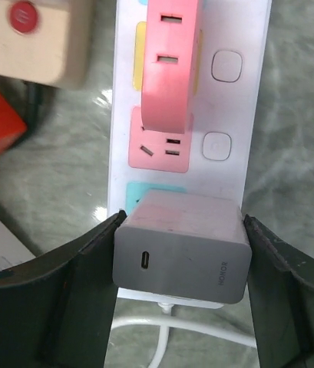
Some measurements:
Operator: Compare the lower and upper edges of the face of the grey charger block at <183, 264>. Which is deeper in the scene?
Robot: The lower edge.
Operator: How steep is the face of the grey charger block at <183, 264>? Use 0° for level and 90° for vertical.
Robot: 4 deg.
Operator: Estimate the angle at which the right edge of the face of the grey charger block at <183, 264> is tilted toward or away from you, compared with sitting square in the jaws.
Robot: 0 deg.
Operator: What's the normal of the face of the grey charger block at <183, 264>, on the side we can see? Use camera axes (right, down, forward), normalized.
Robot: x=-0.15, y=0.15, z=-0.98
